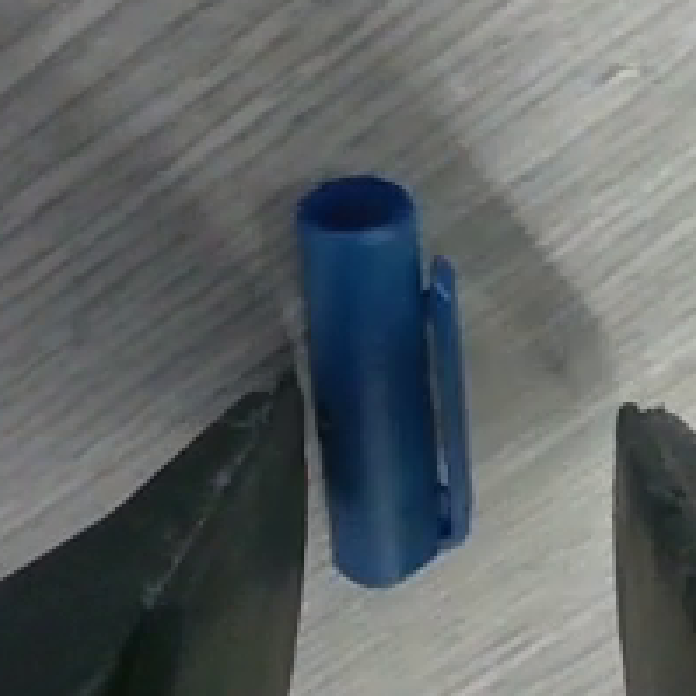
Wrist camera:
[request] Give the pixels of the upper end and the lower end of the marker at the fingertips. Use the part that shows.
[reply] (x=358, y=177) and (x=417, y=581)
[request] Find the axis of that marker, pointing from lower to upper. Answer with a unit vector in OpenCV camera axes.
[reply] (-0.13, -0.80, -0.59)
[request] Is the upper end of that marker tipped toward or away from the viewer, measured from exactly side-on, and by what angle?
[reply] 38 degrees toward the viewer
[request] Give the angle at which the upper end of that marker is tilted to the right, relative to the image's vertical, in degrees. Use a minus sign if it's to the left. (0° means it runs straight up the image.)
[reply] -8
